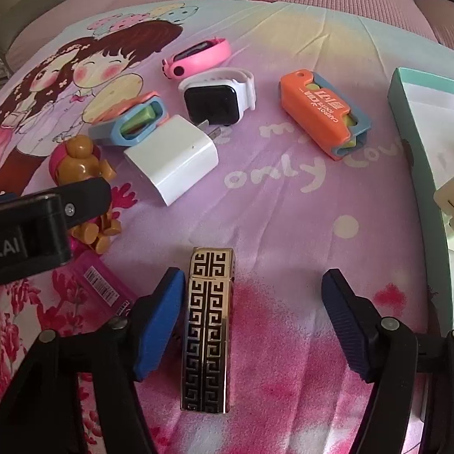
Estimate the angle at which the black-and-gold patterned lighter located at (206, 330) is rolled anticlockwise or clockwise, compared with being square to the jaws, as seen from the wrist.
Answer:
1 degree clockwise
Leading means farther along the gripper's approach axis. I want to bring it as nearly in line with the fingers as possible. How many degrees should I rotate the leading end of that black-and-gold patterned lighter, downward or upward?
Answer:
Turn it 46 degrees downward
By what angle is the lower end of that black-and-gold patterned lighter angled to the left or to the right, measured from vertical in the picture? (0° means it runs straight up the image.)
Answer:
3 degrees to the left
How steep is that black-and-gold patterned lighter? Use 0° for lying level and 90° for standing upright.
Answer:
3 degrees
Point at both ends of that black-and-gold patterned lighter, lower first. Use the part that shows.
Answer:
(204, 413) and (212, 246)
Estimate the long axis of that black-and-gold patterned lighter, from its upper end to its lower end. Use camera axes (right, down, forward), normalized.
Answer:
x=-0.06, y=0.91, z=-0.41
